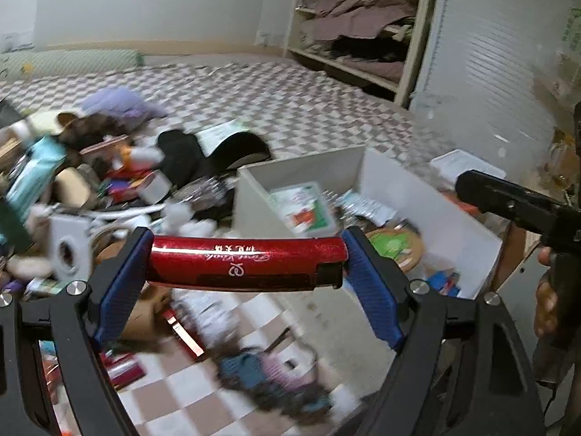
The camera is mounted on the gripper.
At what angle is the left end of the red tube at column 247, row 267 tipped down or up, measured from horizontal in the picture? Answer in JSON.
{"direction": "down", "degrees": 1}
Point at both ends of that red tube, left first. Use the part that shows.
column 146, row 263 and column 348, row 260
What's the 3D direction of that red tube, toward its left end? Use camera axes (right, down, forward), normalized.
(-0.99, 0.04, -0.12)
